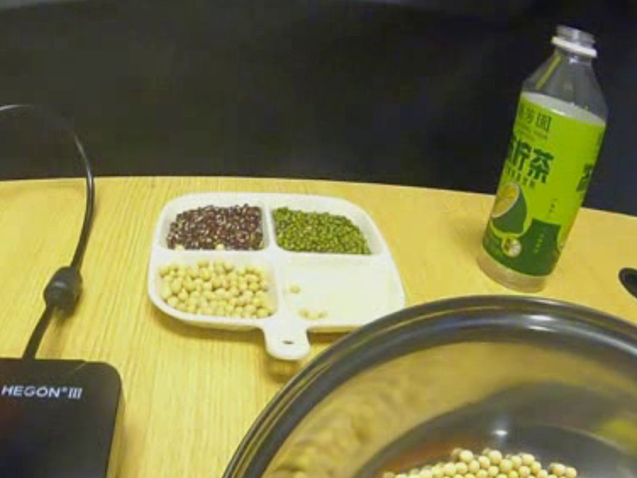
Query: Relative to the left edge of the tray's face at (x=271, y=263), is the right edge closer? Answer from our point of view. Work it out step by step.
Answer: Normal (right, down, forward): (0.15, -0.84, -0.52)
Result: Nope
